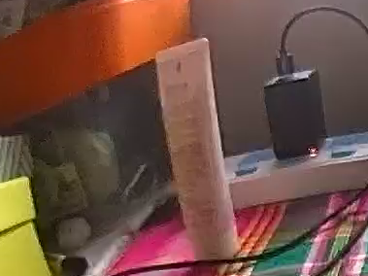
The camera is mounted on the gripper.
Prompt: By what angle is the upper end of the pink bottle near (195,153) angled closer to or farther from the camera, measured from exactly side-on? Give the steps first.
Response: Ends: upper (181,43); lower (218,263)
Axis, lower to upper (right, down, forward): (-0.24, -0.97, -0.09)
Result: Closer to the camera by 7°

